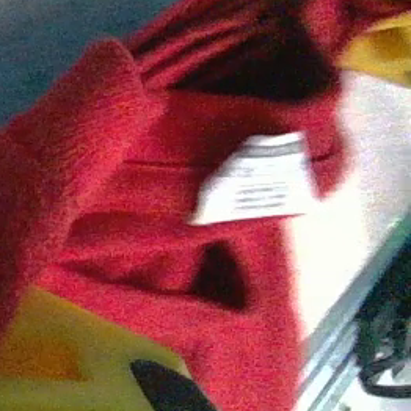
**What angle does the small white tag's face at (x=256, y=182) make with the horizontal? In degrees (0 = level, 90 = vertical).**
25°

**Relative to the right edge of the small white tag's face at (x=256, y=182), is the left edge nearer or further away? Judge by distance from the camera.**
nearer

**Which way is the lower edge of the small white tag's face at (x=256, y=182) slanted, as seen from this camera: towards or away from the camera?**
away

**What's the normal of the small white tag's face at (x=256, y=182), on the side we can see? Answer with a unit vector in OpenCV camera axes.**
x=0.55, y=0.61, z=-0.57

